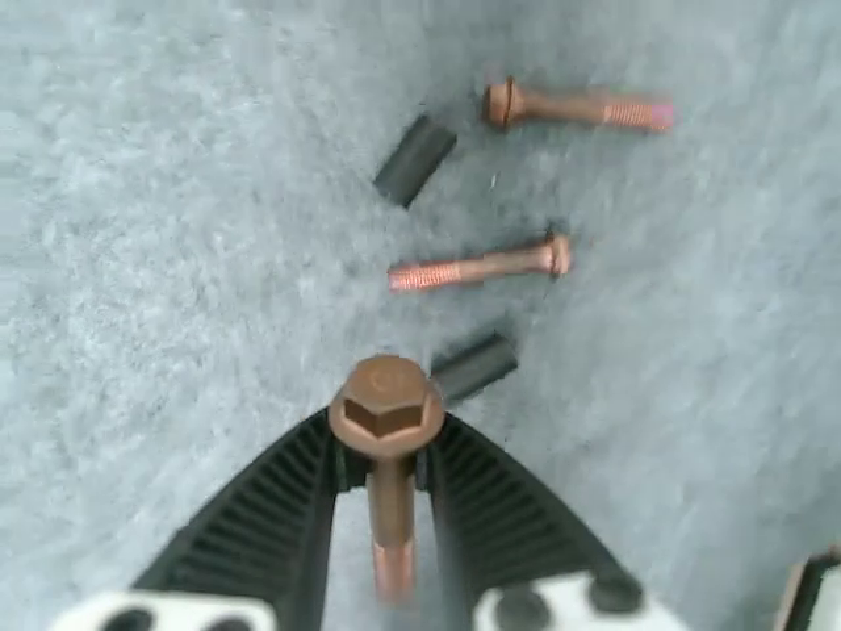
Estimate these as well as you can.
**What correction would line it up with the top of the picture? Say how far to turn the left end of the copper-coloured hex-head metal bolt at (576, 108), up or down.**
turn it down by 3 degrees

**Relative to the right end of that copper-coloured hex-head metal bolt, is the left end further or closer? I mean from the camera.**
closer

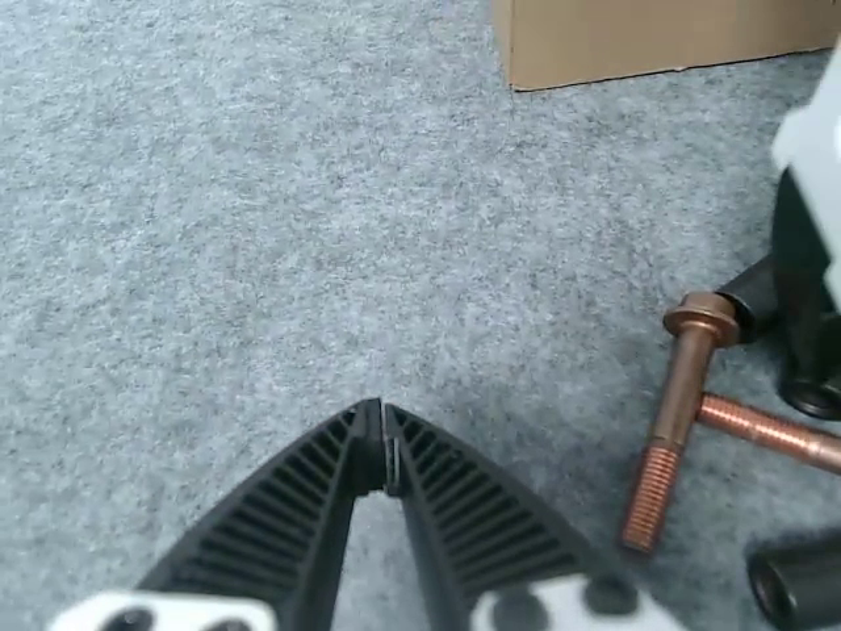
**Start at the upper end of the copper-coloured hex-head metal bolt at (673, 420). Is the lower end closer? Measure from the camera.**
yes

